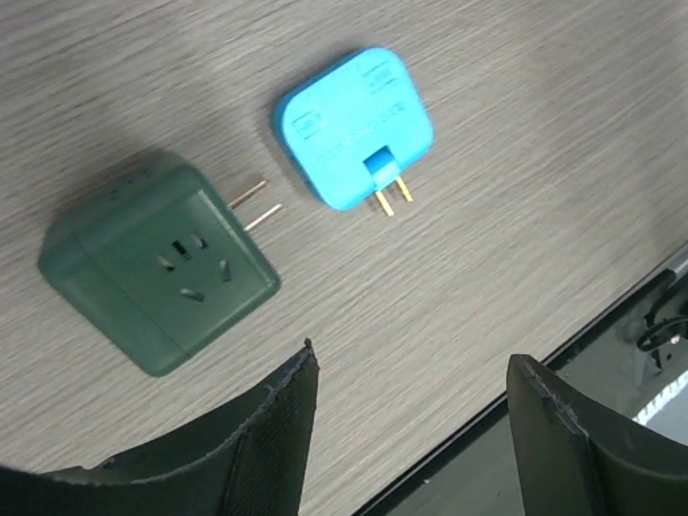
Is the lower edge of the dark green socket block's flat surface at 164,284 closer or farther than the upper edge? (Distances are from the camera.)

farther

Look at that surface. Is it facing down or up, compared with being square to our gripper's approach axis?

up

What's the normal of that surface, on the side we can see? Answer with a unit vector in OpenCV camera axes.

x=0.38, y=0.22, z=-0.90

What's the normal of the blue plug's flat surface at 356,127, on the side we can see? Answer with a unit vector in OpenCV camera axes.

x=0.37, y=0.25, z=-0.89

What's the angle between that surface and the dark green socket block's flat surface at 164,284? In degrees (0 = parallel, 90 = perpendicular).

2°

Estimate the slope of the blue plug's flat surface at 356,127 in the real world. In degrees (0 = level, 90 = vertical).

1°

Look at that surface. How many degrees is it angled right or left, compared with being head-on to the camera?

23° right

